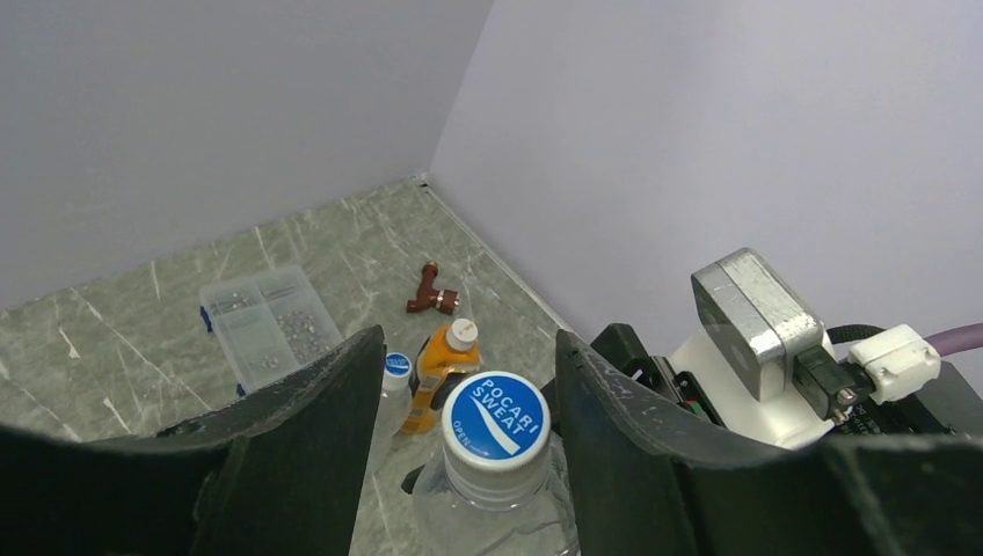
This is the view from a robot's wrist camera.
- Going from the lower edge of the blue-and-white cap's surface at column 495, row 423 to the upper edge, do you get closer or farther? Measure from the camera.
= Farther.
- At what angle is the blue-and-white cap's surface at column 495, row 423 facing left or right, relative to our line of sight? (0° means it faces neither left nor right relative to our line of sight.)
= Left by 1°.
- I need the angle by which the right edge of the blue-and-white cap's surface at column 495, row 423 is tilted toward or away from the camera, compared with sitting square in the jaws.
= Toward the camera by 2°.
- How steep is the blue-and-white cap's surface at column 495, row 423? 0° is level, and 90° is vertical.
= 24°.
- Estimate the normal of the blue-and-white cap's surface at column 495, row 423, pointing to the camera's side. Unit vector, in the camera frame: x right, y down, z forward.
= (-0.03, -0.63, -0.78)
